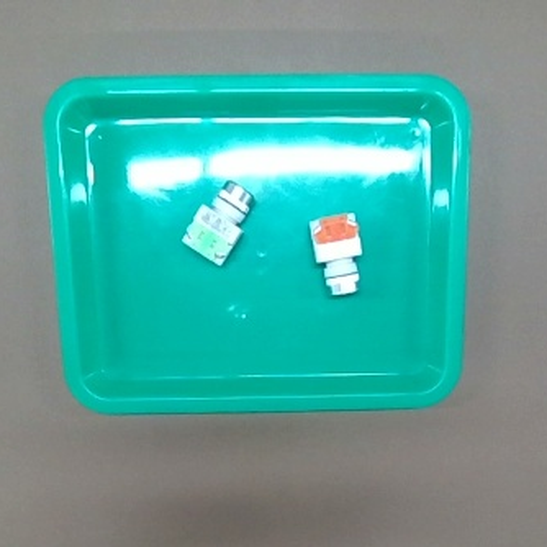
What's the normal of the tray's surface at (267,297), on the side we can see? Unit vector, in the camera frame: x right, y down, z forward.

x=0.01, y=0.01, z=-1.00

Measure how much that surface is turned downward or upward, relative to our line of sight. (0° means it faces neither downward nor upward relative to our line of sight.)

3 deg downward.

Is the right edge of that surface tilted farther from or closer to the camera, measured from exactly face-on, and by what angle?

0 deg.

